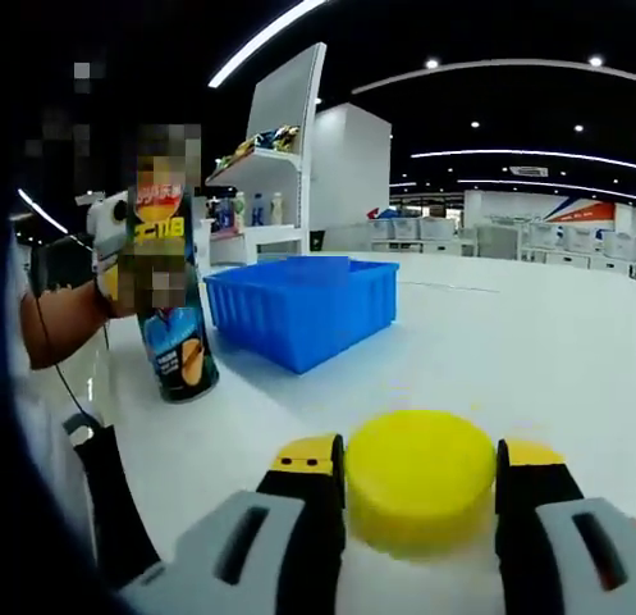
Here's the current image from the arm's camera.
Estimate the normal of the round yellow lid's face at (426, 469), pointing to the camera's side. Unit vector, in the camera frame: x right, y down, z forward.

x=-0.10, y=-0.93, z=-0.34

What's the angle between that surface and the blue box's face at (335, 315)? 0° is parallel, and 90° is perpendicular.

88°

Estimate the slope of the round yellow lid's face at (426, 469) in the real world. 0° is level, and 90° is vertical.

4°

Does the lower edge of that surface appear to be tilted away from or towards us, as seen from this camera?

towards

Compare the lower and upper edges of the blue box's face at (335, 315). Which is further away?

lower

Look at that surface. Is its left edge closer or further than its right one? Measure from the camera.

closer

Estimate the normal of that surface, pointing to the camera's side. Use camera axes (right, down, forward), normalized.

x=0.66, y=0.24, z=-0.71

